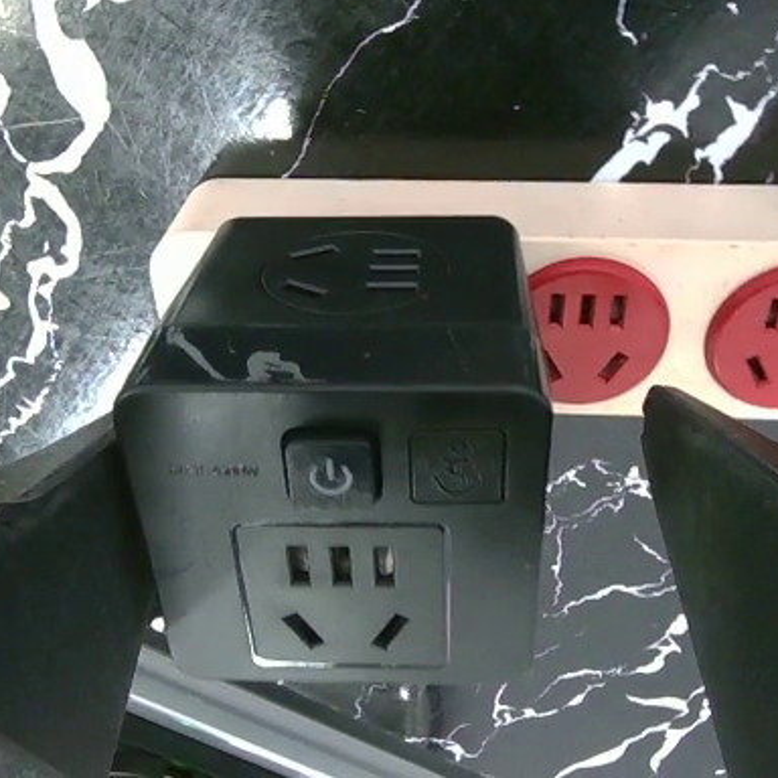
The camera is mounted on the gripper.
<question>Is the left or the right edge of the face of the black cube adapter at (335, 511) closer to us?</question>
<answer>Right</answer>
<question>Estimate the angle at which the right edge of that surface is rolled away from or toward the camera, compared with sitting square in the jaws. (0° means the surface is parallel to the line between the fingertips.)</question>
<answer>2 degrees toward</answer>
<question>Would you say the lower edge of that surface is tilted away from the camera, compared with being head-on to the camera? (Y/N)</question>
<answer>Y</answer>
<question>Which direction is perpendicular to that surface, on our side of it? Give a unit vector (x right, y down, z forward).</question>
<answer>[-0.08, 0.53, -0.85]</answer>
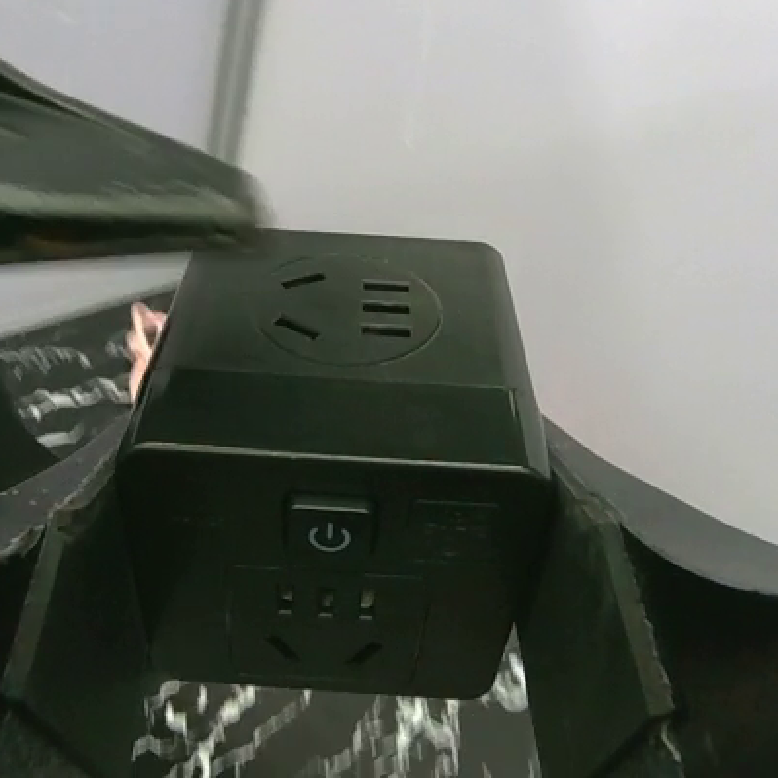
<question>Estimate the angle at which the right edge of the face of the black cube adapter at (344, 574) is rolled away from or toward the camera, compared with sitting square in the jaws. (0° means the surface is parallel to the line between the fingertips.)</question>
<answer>2 degrees toward</answer>
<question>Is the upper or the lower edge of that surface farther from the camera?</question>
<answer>Lower</answer>
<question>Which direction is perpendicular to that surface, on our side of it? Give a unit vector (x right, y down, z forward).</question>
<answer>[0.01, 0.61, -0.79]</answer>
